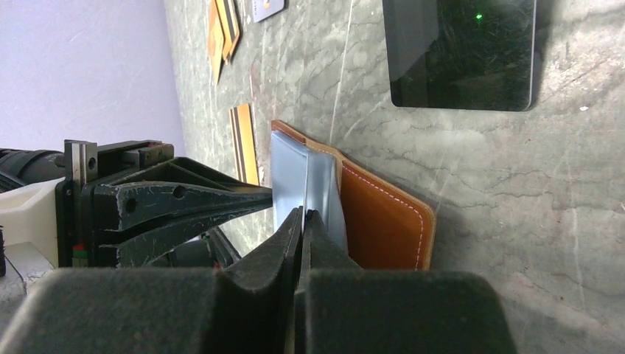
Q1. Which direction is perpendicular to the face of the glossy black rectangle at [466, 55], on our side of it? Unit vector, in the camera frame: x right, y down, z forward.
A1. x=-0.87, y=0.25, z=-0.43

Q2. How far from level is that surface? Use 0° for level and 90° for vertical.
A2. 5°

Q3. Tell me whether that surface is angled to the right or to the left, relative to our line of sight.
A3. left

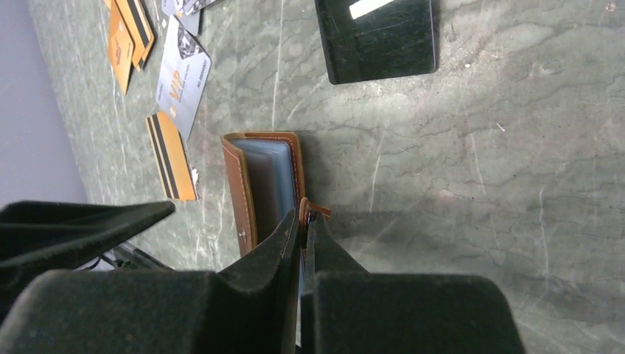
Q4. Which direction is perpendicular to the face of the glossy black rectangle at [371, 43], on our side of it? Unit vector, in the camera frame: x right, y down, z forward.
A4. x=-0.68, y=0.36, z=-0.64

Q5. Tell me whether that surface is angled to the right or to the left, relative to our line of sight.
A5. left

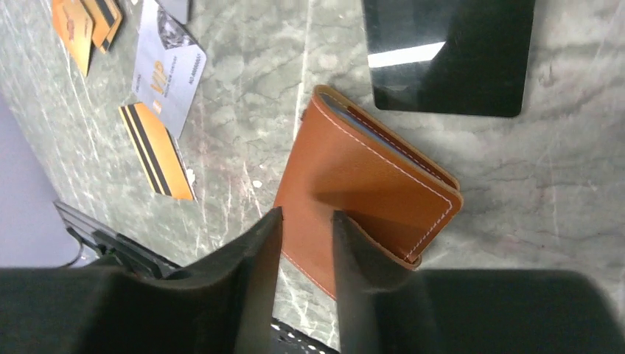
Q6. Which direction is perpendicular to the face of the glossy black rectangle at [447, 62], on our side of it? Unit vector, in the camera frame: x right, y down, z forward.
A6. x=-0.59, y=0.51, z=-0.63

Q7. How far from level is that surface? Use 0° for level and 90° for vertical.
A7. 6°

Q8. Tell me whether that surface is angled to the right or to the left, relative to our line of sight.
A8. left

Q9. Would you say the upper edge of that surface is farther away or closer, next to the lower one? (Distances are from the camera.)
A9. closer

